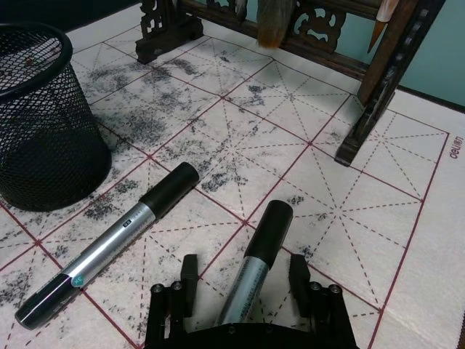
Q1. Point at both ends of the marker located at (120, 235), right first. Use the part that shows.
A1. (194, 168) and (21, 325)

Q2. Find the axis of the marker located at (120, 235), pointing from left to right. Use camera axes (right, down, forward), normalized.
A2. x=0.60, y=-0.62, z=0.50

